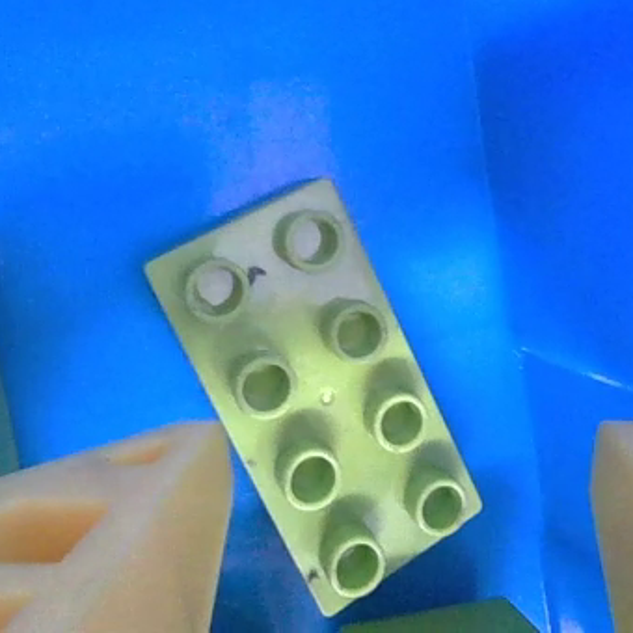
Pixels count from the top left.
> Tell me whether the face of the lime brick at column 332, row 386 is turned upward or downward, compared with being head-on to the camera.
Downward.
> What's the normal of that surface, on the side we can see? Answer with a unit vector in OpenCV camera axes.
(0.20, 0.19, -0.96)
